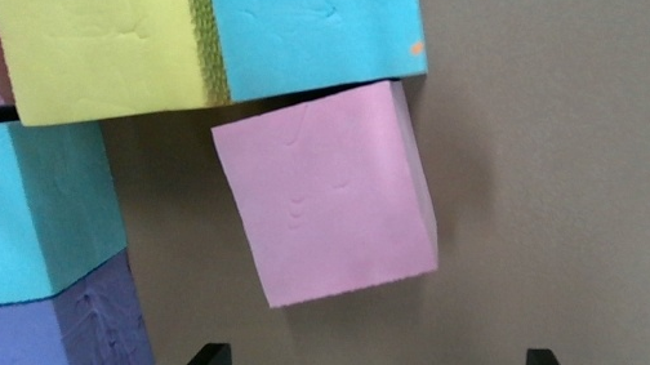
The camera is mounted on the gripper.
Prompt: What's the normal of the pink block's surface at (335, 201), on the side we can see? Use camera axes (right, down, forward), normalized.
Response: [-0.21, 0.21, -0.96]

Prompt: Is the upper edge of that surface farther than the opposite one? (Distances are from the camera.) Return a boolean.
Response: false

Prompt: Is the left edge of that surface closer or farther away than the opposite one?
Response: farther away

